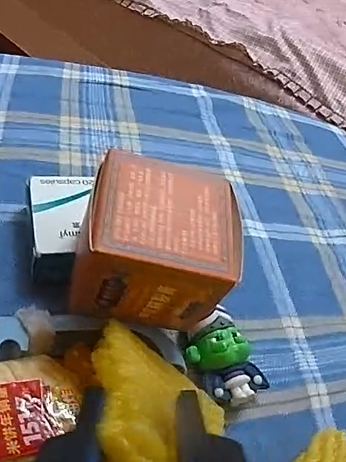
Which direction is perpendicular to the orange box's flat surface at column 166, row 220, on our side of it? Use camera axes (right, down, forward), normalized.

[0.34, -0.53, -0.77]

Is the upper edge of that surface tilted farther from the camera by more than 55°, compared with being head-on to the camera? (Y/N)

N

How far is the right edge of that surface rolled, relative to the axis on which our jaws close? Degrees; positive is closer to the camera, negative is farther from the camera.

-16

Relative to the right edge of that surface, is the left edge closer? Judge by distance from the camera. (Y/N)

Y

